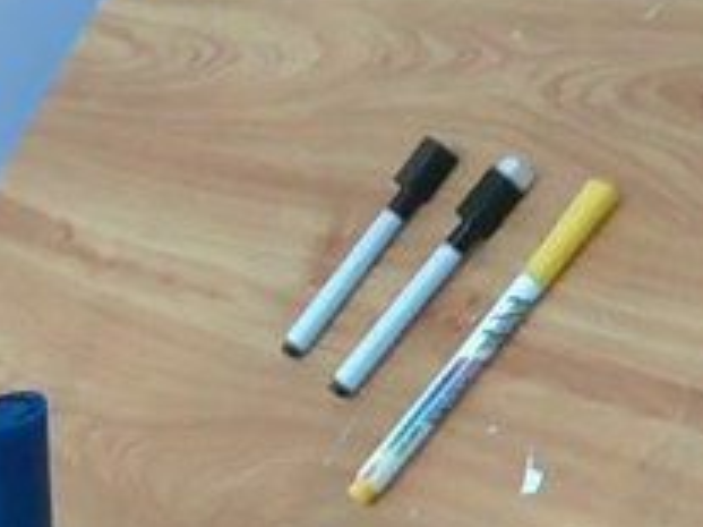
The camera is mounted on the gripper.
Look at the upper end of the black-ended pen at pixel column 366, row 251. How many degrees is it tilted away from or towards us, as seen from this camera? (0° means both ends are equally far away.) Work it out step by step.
Ends: upper column 445, row 146; lower column 288, row 354
Axis, lower to upper (right, down, forward): [0.61, -0.80, 0.00]
Result: 1° away from us
